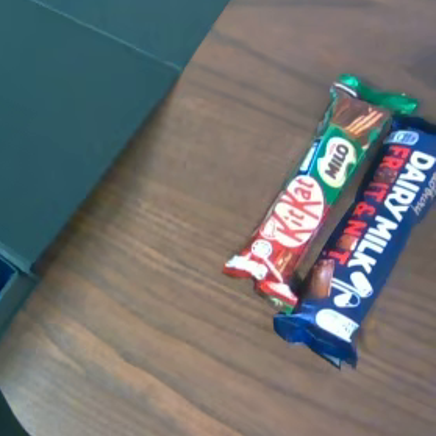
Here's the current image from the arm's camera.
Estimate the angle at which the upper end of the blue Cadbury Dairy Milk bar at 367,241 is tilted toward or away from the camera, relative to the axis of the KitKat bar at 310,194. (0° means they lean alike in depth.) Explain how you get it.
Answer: Ends: upper 431,120; lower 309,352
Axis, lower to upper (right, down, forward): (0.43, -0.87, 0.25)
Other ends: upper 382,84; lower 246,291
Other axis, lower to upper: (0.49, -0.83, 0.24)
Result: 1° toward
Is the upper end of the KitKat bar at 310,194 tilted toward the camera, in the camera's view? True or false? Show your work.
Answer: Ends: upper 382,84; lower 246,291
Axis, lower to upper (right, down, forward): (0.49, -0.83, 0.24)
Result: false
